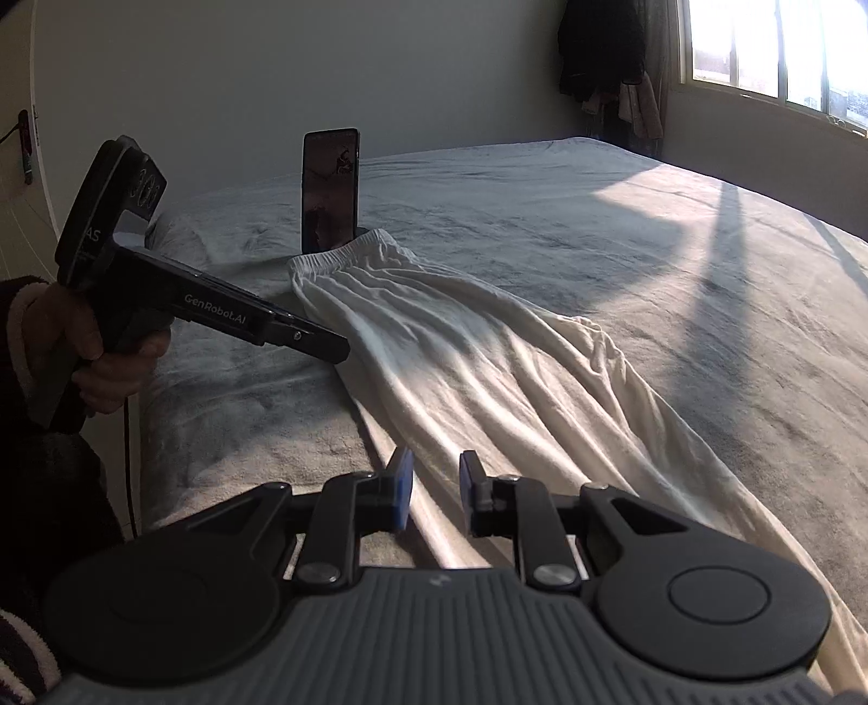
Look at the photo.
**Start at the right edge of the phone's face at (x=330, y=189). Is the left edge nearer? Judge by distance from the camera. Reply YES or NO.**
NO

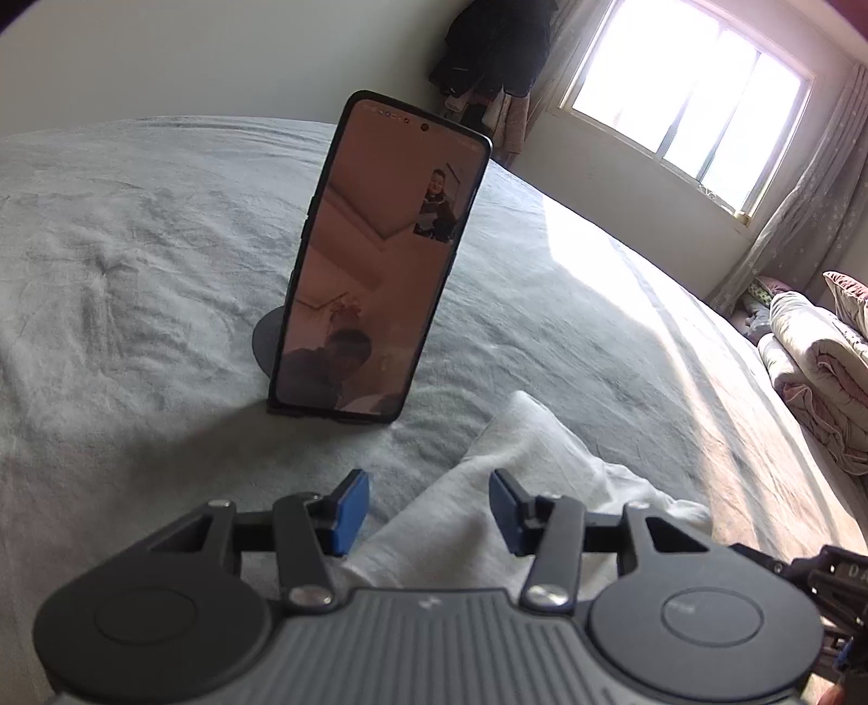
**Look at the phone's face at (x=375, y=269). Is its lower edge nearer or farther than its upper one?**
farther

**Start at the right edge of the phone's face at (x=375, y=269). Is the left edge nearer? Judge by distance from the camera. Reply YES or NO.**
YES

